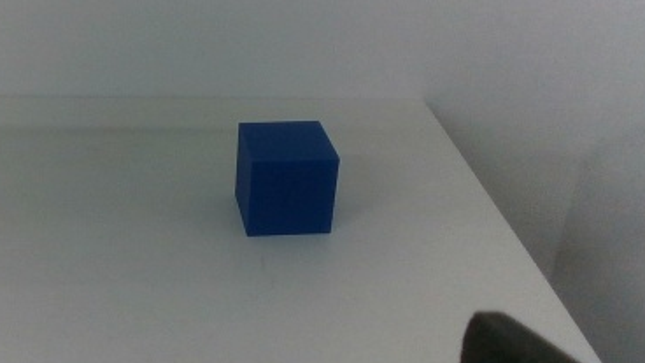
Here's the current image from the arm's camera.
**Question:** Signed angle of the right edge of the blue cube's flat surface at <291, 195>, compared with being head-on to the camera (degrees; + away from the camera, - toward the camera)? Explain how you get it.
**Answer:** Normal (right, down, forward): (0.21, 0.54, -0.82)
Result: 12

